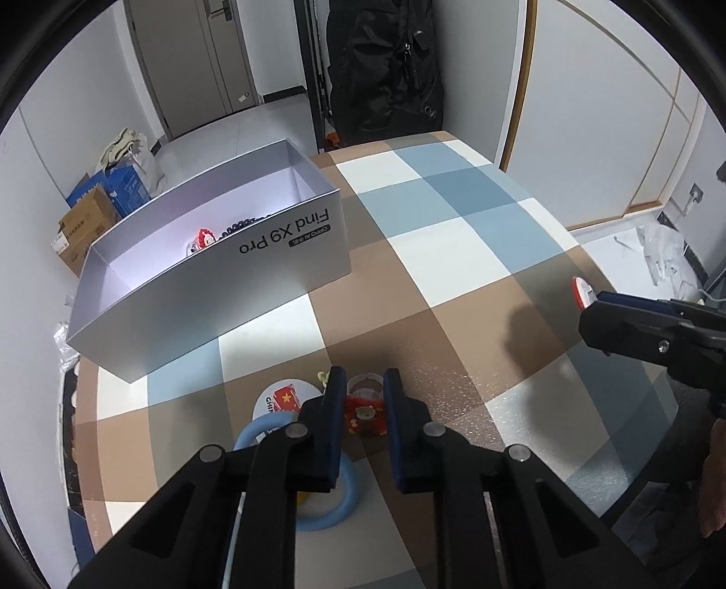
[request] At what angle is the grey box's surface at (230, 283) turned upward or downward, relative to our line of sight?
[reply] Down by 43 degrees.
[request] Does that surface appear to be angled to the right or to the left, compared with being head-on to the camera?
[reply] Right.
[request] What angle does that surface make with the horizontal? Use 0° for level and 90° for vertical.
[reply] 90 degrees.
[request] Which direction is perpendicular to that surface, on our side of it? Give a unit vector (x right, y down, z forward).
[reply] [0.47, 0.70, -0.54]
